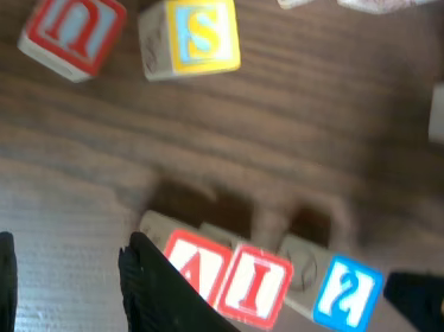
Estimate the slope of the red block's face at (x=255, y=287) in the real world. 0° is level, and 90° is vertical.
1 deg.
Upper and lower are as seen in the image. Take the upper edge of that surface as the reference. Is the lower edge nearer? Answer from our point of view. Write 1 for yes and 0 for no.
0
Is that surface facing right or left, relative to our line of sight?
Right.
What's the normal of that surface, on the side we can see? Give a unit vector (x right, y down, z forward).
x=0.55, y=0.14, z=-0.82
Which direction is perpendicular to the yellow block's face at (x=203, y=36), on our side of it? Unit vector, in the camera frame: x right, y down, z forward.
x=0.53, y=0.14, z=-0.84
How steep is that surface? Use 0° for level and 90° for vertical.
1 deg.
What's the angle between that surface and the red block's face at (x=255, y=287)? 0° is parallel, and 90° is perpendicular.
2 deg.
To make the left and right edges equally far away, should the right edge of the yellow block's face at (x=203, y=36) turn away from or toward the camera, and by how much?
Turn it 30 deg toward the camera.
